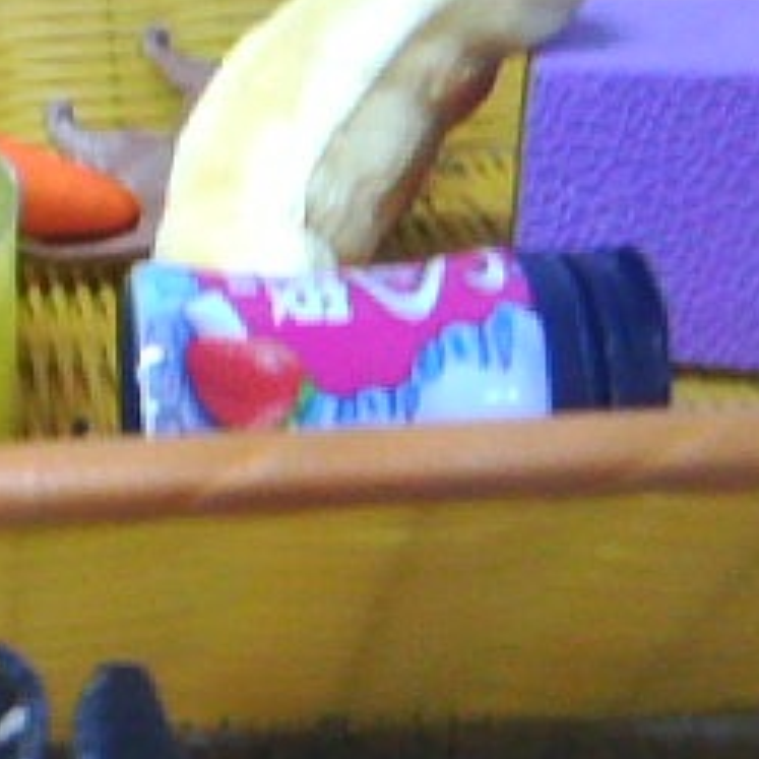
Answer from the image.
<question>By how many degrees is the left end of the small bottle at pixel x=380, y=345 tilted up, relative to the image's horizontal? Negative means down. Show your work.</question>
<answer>Ends: left x=119, y=367; right x=666, y=322
Result: -5</answer>
